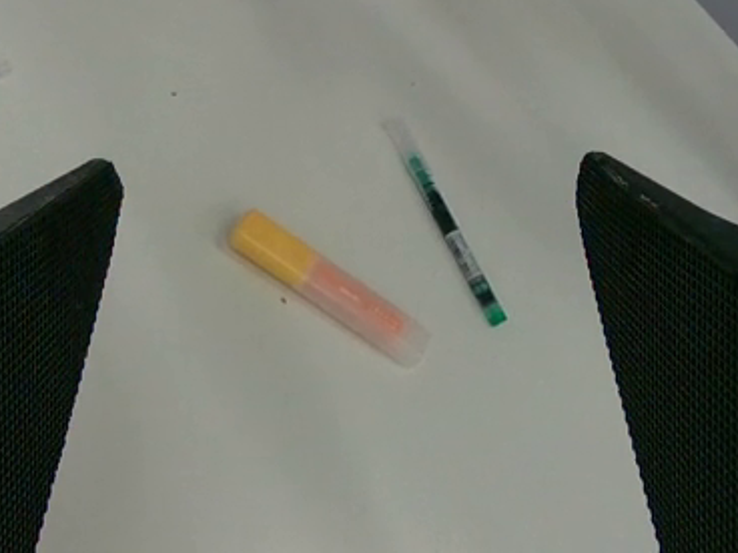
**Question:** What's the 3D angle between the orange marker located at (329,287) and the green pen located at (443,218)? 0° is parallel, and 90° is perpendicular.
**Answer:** 42°.

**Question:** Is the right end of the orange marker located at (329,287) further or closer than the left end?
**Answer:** Further.

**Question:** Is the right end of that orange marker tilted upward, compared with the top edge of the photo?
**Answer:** No.

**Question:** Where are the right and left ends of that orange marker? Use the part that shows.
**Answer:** (424,352) and (237,224)

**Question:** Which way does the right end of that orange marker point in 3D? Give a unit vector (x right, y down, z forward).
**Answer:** (0.81, 0.55, 0.20)

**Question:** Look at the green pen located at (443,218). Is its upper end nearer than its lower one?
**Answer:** No.

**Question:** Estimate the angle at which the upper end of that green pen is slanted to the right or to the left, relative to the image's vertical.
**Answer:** 27° left.

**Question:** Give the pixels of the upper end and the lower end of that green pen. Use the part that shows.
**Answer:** (391,118) and (498,324)

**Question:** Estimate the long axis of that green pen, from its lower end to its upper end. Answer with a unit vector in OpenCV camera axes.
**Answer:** (-0.40, -0.87, 0.29)

